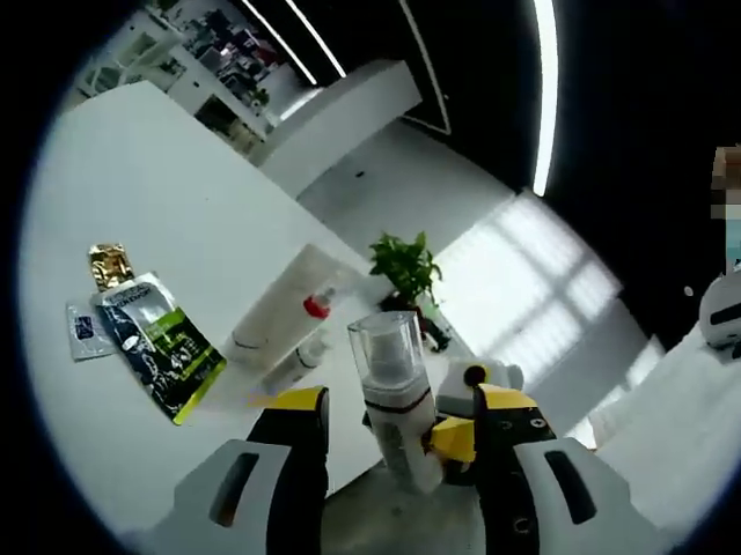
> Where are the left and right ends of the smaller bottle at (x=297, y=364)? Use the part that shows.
(x=265, y=393) and (x=329, y=335)
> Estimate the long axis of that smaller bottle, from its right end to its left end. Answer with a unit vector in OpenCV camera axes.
[-0.74, 0.66, 0.10]
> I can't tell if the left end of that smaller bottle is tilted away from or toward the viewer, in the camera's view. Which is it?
away
